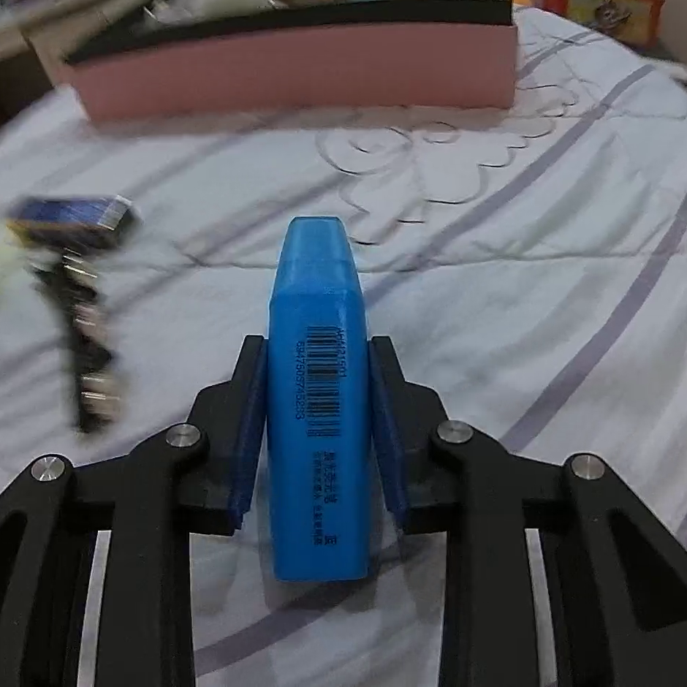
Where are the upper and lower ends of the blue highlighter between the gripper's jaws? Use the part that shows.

307,217 and 325,580

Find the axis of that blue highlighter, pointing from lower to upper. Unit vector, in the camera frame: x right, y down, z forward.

x=-0.07, y=-0.94, z=0.34

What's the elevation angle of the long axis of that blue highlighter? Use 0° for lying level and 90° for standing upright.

12 degrees

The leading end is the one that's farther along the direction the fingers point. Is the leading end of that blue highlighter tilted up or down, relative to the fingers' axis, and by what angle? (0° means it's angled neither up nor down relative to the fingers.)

Up by 42 degrees

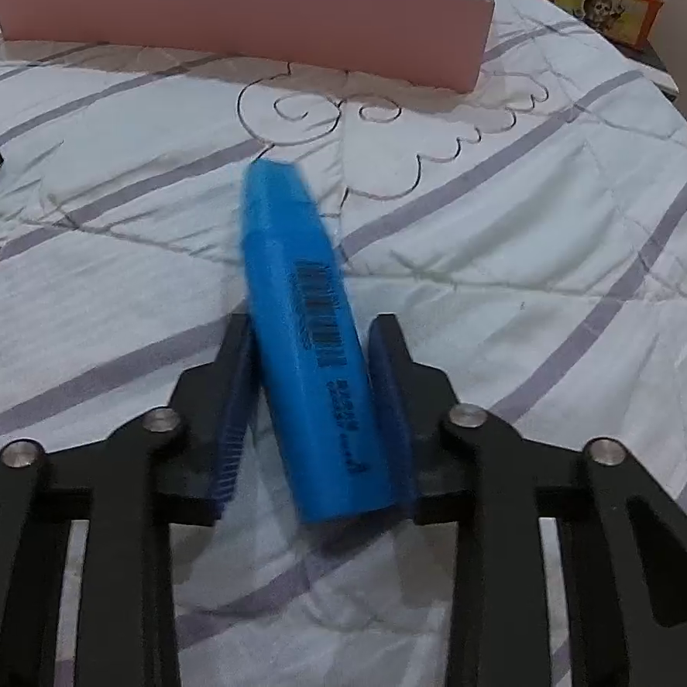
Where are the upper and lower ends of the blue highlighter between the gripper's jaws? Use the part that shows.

267,157 and 349,516

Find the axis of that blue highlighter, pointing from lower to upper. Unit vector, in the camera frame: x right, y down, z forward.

x=-0.24, y=-0.91, z=0.34

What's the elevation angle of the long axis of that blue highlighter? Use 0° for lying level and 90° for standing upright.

6 degrees

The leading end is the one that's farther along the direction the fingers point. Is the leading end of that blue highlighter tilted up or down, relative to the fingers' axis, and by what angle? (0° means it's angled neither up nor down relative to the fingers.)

Up by 38 degrees

